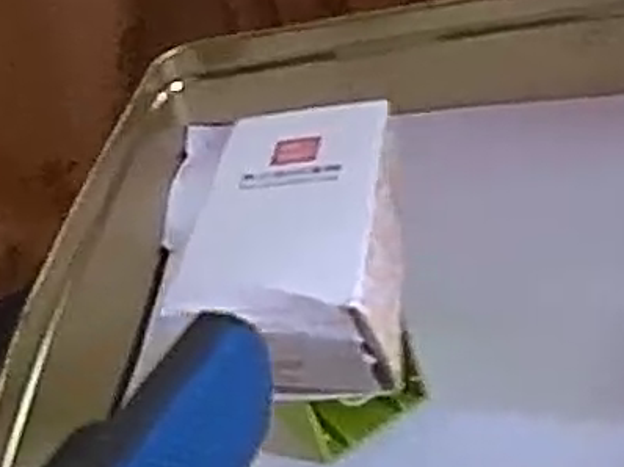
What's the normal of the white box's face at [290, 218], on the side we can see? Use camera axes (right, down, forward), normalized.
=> (-0.22, -0.79, -0.57)
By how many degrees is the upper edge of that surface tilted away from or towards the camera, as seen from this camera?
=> 55 degrees away
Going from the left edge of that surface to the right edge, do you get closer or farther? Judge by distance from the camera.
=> closer
